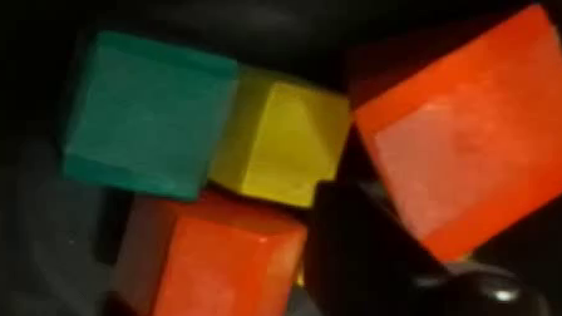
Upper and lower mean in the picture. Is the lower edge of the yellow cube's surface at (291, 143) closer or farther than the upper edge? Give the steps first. Normal (right, down, forward): [0.42, 0.26, -0.87]
Result: Farther
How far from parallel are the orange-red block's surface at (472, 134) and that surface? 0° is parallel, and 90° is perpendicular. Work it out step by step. Normal (right, down, forward): [0.30, 0.21, -0.93]
Other normal: [0.42, 0.26, -0.87]
Result: 8 degrees
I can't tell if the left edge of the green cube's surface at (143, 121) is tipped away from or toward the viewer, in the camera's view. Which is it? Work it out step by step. Normal (right, down, forward): [0.34, 0.27, -0.90]
Result: Toward
